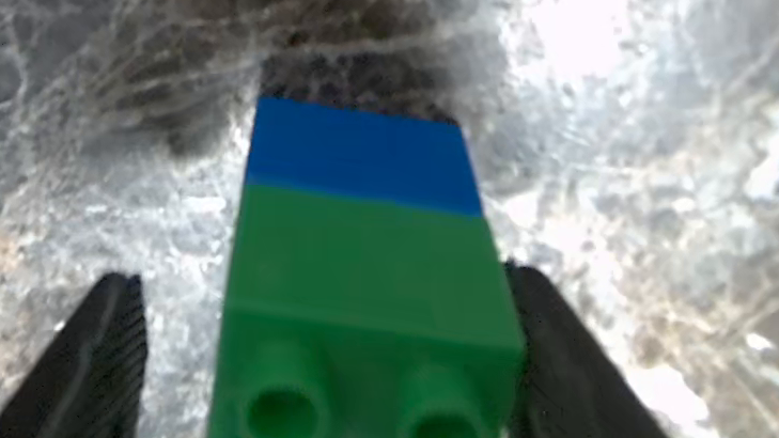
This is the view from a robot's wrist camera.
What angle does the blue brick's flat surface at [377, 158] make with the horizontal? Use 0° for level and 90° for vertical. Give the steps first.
Normal (right, down, forward): [0.17, -0.77, -0.62]
Up: [0.06, 0.63, -0.78]
Result: 89 degrees.
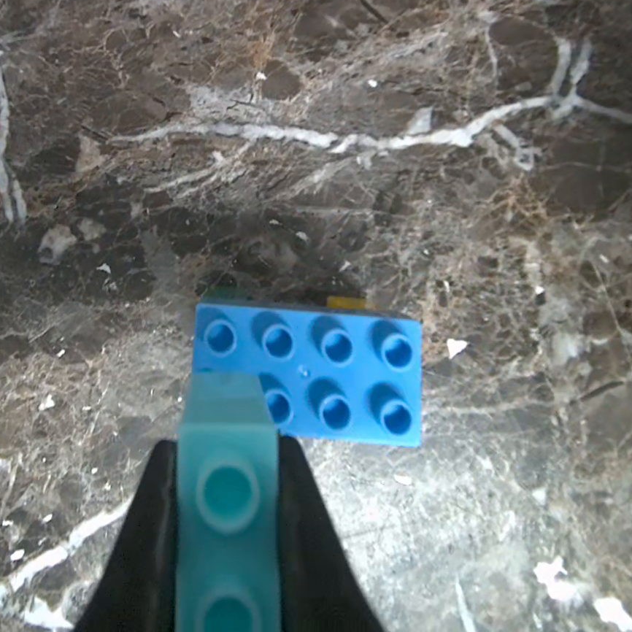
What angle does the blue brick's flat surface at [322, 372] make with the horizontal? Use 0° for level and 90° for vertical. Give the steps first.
Normal (right, down, forward): [0.15, 0.09, -0.98]
Up: [0.15, 0.12, -0.98]
Result: 2 degrees.
